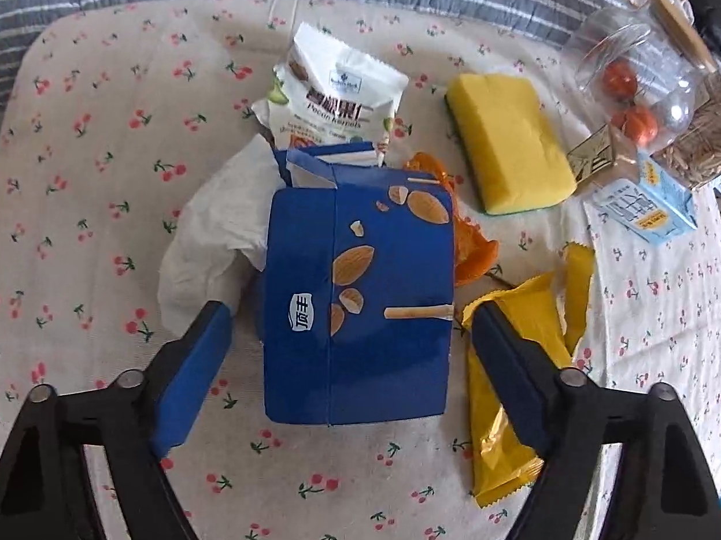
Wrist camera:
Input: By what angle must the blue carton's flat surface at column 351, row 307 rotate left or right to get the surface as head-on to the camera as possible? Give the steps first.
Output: Normal (right, down, forward): [0.20, -0.01, -0.98]
Result: turn it left by 10 degrees
